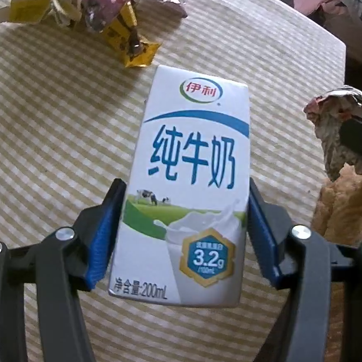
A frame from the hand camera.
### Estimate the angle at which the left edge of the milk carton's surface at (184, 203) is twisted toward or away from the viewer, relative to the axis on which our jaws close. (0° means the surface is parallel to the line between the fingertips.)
toward the viewer by 9°

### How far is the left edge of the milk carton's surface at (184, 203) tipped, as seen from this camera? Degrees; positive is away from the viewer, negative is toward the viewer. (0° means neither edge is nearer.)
-10

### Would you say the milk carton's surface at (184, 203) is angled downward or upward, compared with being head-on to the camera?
upward

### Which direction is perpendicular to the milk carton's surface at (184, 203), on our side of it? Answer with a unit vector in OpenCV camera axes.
(0.15, -0.28, -0.95)

